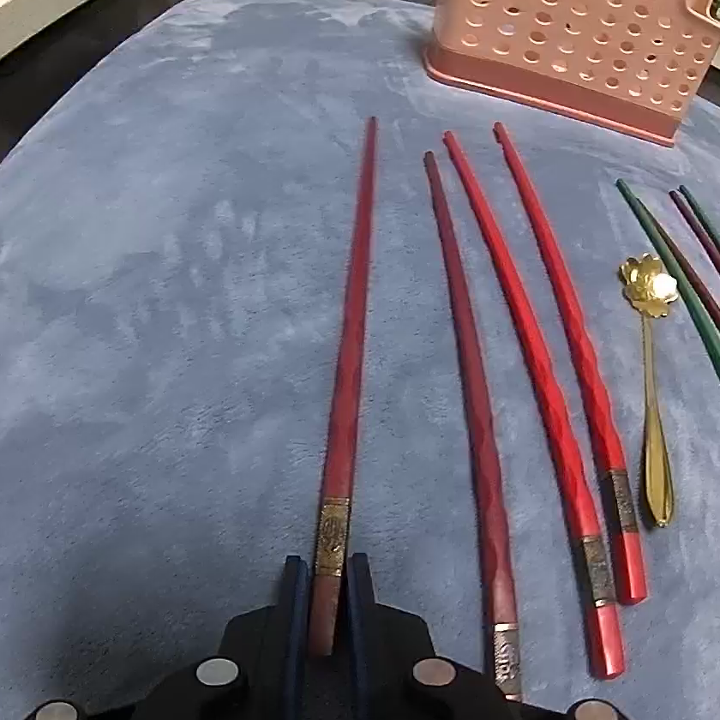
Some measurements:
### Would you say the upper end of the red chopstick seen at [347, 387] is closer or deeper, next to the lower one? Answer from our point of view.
Deeper

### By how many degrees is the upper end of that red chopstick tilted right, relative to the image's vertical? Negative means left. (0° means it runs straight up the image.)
6

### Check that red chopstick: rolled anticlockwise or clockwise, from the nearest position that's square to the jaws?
Clockwise

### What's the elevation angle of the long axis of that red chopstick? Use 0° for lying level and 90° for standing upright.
1°

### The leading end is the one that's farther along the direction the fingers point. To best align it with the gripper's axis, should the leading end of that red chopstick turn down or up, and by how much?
Turn it 46° down

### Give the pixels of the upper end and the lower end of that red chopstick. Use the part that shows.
[372, 119] and [319, 657]

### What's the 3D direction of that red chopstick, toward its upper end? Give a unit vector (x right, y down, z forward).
x=0.07, y=-0.80, z=0.60

